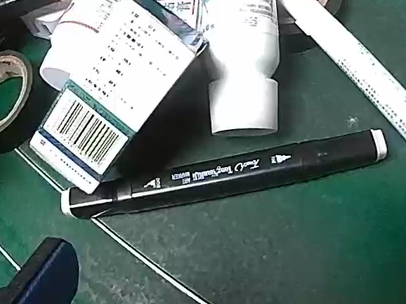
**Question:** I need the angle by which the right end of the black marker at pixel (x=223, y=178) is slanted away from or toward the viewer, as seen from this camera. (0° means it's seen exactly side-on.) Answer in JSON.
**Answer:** {"direction": "toward", "degrees": 5}

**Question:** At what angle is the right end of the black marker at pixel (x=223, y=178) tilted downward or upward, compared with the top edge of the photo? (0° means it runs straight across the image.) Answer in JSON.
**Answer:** {"direction": "up", "degrees": 12}

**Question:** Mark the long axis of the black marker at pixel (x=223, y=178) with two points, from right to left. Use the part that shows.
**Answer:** (x=385, y=140) and (x=61, y=209)

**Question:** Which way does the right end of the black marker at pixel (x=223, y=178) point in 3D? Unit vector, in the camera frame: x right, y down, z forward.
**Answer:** [0.97, -0.21, -0.11]

